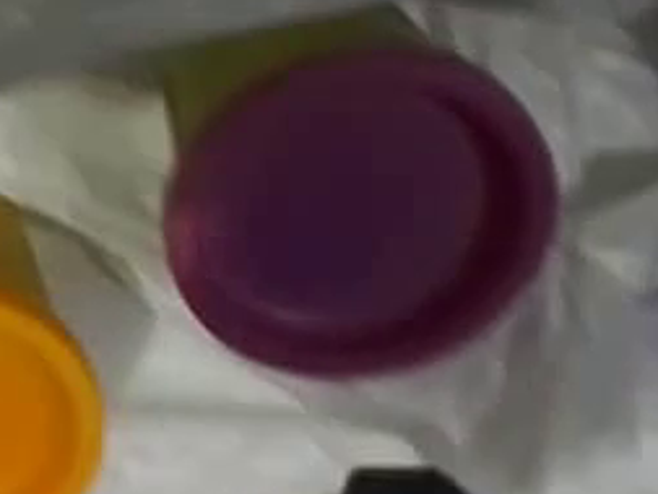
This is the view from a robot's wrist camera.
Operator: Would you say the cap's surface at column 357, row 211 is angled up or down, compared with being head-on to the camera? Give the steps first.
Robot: Normal (right, down, forward): (0.23, 0.49, -0.84)
Result: down
